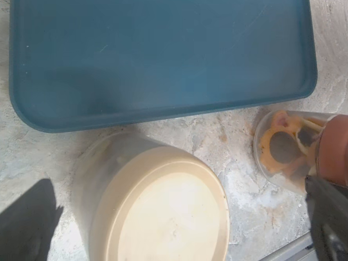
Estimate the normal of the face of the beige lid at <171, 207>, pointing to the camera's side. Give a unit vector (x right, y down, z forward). (0.45, 0.16, -0.88)
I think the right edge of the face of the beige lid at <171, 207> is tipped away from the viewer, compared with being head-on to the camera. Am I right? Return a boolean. True
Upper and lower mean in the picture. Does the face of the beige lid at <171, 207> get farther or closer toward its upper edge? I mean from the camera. Closer.
